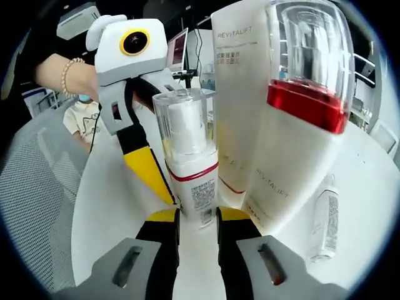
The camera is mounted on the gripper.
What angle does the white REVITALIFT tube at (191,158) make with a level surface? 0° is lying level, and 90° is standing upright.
83 deg
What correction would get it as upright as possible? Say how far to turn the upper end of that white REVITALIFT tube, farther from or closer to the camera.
turn it closer to the camera by 7 deg
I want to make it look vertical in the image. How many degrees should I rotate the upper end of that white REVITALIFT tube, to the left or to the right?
turn it right by 10 deg
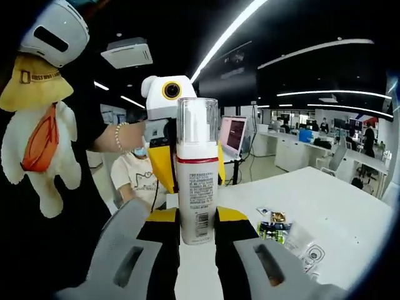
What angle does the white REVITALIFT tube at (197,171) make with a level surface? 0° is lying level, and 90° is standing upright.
83 deg
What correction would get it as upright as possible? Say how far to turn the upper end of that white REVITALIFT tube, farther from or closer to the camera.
turn it closer to the camera by 6 deg
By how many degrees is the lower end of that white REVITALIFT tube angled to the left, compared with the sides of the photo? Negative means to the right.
1
